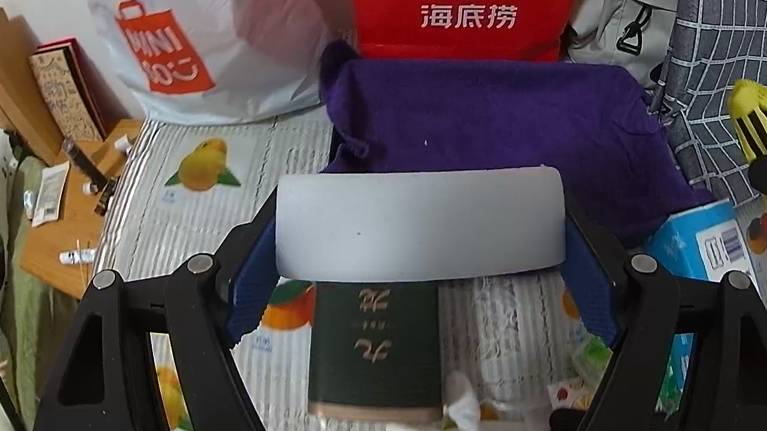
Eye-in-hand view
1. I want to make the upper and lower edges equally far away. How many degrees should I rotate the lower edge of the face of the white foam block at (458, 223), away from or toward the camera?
Turn it away from the camera by 1 degree.
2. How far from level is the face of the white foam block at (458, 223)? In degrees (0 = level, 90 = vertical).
21 degrees.
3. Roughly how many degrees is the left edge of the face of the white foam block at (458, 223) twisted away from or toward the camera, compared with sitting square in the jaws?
Away by 3 degrees.
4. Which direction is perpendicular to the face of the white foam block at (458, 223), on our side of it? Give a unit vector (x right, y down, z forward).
[-0.14, -0.05, -0.99]
